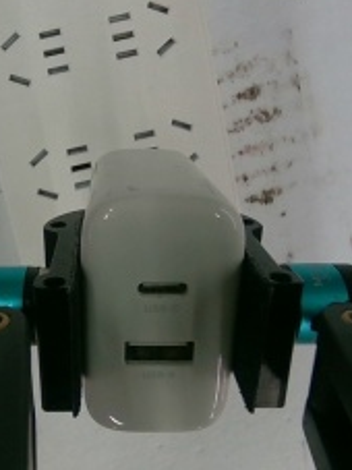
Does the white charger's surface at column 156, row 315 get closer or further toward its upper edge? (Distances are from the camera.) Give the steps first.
Normal (right, down, forward): [0.16, 0.30, -0.94]
Result: closer
